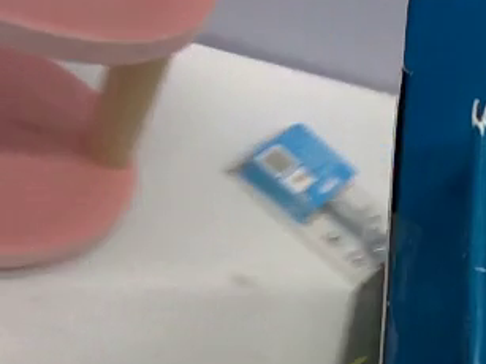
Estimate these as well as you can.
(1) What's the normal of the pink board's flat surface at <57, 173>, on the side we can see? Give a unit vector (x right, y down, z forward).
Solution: [0.37, -0.61, -0.70]
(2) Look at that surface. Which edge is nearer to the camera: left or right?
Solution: The left edge
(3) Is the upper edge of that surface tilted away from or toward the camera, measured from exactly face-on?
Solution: Away from the camera
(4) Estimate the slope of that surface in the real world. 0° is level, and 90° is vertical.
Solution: 1°
